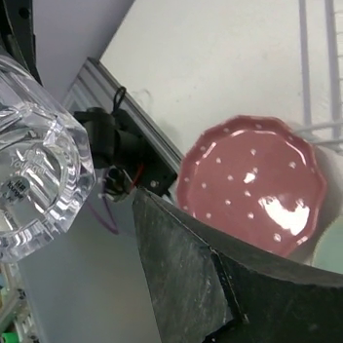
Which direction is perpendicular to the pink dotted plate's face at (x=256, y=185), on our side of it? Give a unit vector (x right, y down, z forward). (-0.64, -0.17, -0.75)
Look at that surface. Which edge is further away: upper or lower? Upper
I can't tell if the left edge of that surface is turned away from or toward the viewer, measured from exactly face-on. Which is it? Away
